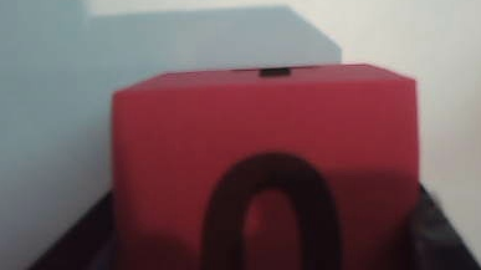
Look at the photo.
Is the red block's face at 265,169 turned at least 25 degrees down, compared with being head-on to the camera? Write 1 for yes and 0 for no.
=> 0
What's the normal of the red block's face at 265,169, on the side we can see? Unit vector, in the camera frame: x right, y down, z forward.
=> x=-0.04, y=0.20, z=-0.98
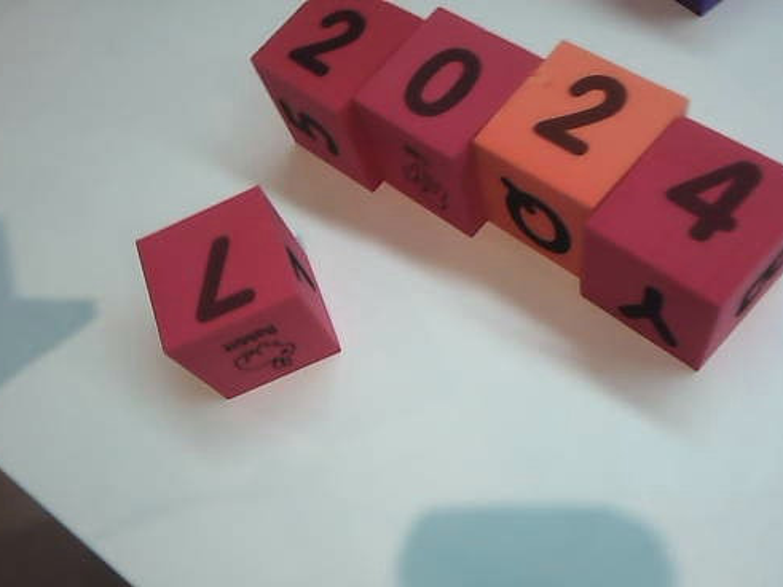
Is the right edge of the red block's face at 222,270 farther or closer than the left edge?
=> closer
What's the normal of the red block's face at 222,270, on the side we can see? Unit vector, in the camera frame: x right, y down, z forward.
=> x=-0.20, y=-0.47, z=-0.86
